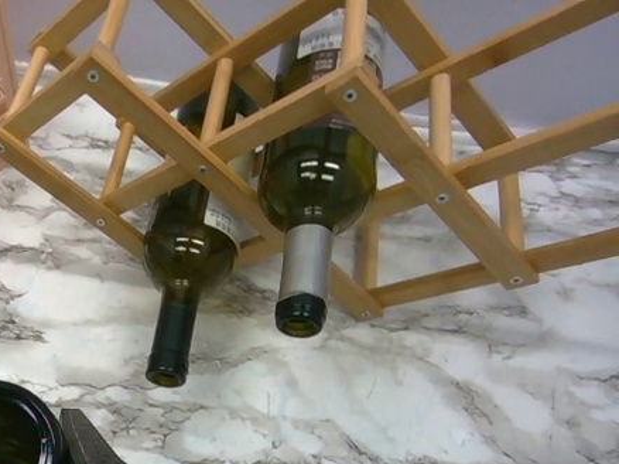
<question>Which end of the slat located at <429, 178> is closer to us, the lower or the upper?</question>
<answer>The upper end</answer>
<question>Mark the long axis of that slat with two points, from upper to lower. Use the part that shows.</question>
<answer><339, 76> and <525, 286></answer>
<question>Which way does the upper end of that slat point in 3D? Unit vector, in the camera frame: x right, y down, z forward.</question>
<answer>x=-0.56, y=-0.55, z=-0.62</answer>
